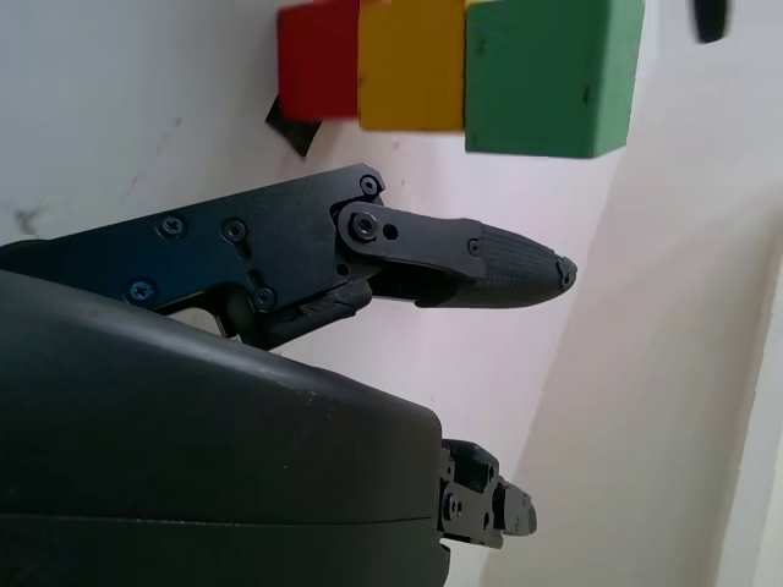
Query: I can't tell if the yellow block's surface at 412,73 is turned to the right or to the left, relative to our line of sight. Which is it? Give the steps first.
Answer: Normal (right, down, forward): [-0.58, 0.30, -0.76]
Result: left
